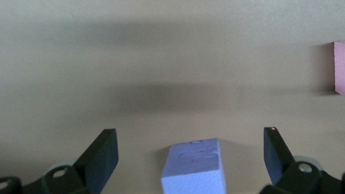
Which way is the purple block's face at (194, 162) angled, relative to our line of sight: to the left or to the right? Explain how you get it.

Normal (right, down, forward): x=-0.21, y=-0.92, z=-0.33
Result: Left

